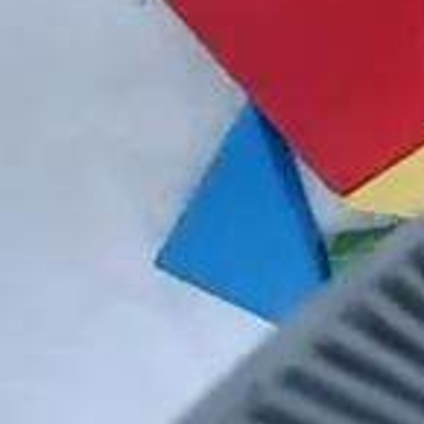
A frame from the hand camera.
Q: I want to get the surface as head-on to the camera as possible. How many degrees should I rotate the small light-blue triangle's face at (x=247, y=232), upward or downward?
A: turn it upward by 33°
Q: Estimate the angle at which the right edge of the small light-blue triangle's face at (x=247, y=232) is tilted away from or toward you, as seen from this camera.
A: toward me by 19°
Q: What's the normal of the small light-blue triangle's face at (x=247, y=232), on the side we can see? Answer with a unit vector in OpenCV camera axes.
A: [-0.30, 0.51, -0.81]
